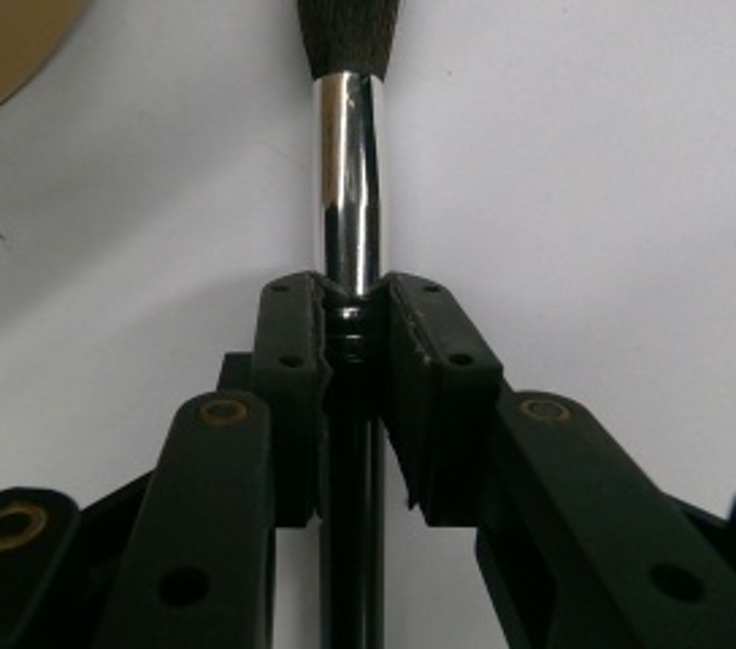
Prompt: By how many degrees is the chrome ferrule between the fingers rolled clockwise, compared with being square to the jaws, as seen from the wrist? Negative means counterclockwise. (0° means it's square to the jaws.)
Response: -2

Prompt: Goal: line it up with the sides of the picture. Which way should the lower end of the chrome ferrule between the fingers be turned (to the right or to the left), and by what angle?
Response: Turn it 2 degrees left

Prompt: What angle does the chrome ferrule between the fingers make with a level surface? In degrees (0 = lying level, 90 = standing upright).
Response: 4 degrees

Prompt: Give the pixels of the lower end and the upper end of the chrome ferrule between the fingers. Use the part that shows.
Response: (351, 296) and (345, 73)

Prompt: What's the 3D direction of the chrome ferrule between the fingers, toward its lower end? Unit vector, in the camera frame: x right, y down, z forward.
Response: [0.02, 0.99, 0.16]

